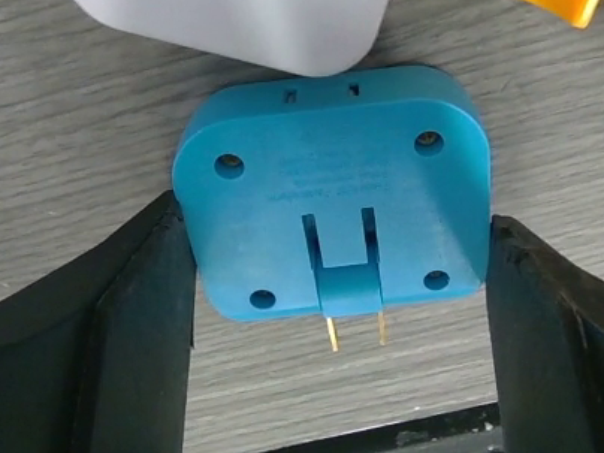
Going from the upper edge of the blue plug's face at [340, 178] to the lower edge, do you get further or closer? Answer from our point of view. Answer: further
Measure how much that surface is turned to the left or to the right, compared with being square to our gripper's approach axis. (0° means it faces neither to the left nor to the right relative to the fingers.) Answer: 2 deg right
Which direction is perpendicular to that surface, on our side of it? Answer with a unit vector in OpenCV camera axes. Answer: (-0.05, 0.58, -0.81)
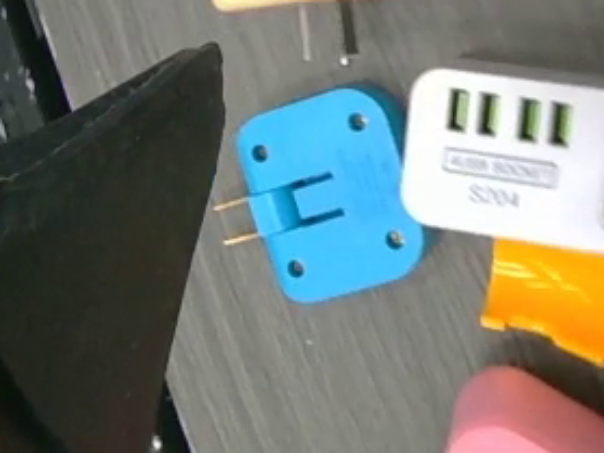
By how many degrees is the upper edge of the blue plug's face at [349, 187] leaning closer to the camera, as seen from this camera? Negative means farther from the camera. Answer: 13
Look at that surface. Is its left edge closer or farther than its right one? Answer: farther
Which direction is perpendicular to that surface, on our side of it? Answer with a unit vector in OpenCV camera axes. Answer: (-0.38, 0.24, -0.89)
